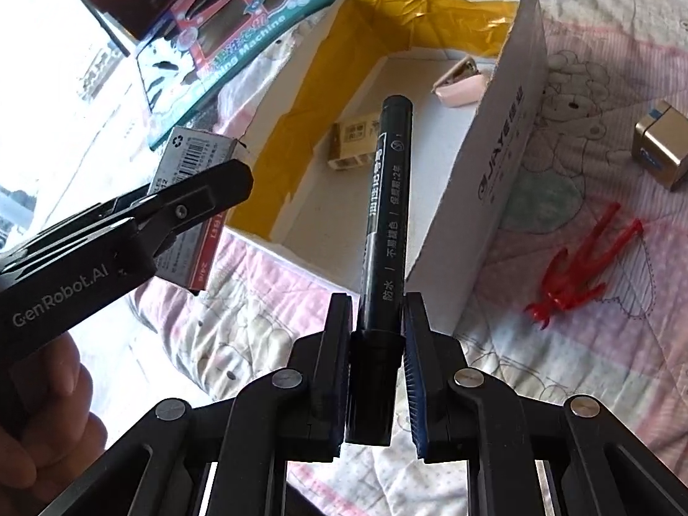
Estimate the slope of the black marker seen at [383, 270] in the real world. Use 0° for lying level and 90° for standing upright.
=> 4°
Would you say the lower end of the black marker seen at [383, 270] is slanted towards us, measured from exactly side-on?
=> Yes
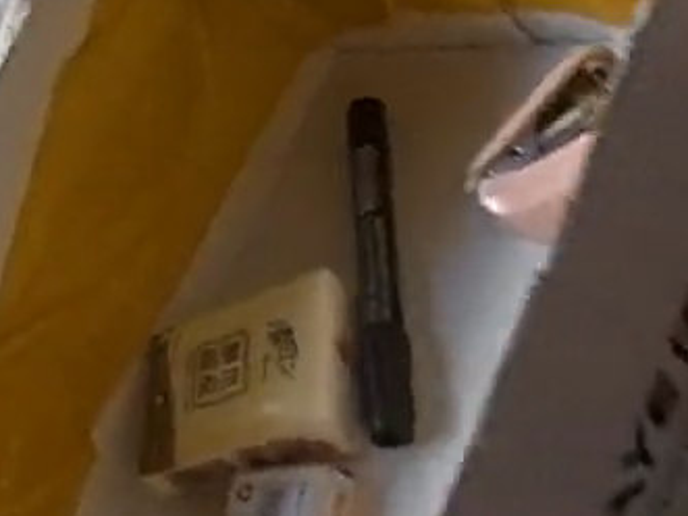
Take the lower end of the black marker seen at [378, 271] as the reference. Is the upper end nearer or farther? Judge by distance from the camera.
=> Farther
